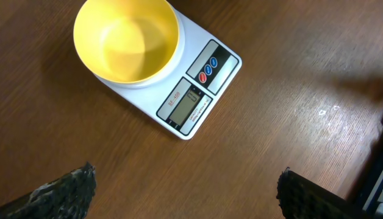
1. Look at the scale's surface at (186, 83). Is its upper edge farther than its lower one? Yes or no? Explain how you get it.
Normal (right, down, forward): [0.15, -0.07, -0.99]
Result: Yes
